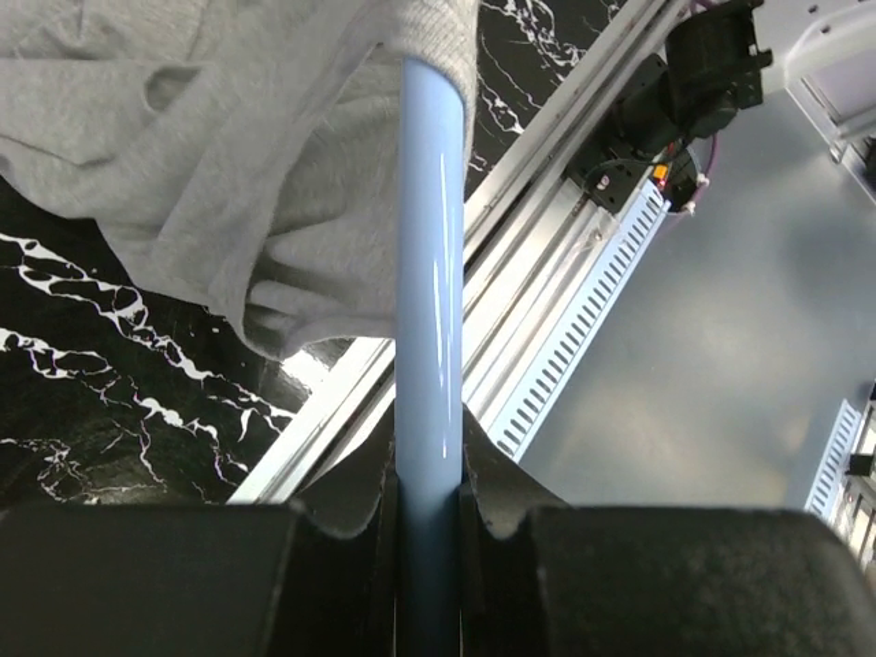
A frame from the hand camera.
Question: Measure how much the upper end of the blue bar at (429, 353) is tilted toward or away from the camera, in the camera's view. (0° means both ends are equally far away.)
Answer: Away by 4 degrees

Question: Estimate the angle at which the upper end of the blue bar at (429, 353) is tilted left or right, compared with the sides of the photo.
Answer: Right by 1 degree

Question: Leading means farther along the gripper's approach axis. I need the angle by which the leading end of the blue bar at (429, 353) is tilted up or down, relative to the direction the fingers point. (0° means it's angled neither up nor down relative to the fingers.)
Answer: Up by 35 degrees

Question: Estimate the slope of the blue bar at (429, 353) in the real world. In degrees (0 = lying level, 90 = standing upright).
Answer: 3 degrees

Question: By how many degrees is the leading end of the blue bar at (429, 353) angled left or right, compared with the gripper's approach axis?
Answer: 0 degrees

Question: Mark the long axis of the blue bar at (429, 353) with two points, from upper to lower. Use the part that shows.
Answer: (433, 61) and (424, 656)

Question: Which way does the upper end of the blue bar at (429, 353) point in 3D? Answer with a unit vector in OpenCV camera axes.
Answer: x=0.01, y=-0.99, z=0.10

